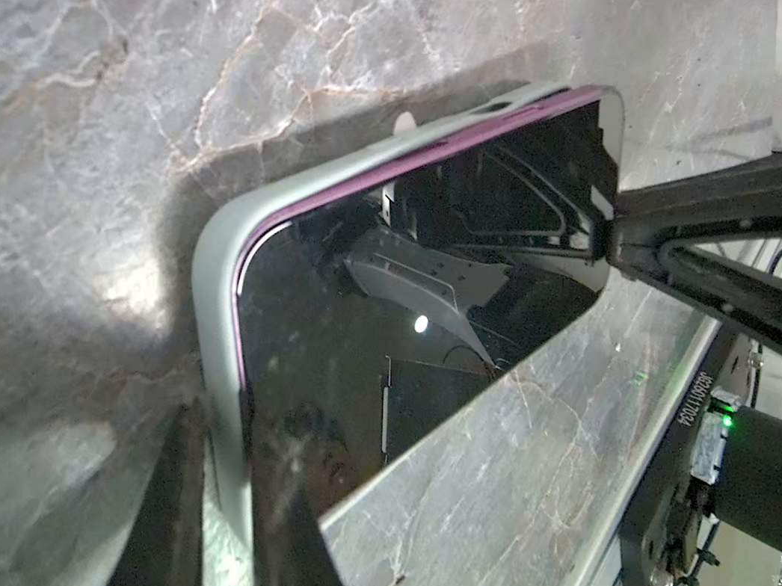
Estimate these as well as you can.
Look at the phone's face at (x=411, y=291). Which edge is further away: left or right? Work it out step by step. Normal (right, down, forward): x=0.75, y=0.31, z=-0.59
Result: Right
